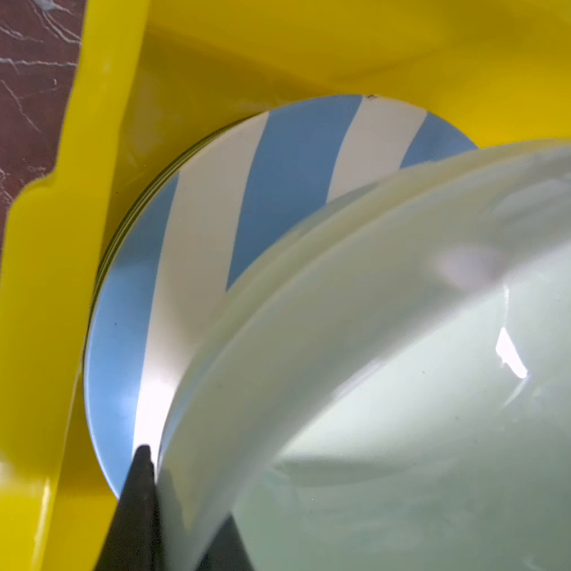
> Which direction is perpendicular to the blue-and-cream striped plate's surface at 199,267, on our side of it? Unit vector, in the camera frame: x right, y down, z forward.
(0.51, 0.36, -0.78)
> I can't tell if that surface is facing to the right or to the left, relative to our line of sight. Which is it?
To the right.
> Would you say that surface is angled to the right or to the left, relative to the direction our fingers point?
To the right.
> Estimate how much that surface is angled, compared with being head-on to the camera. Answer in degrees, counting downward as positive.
20
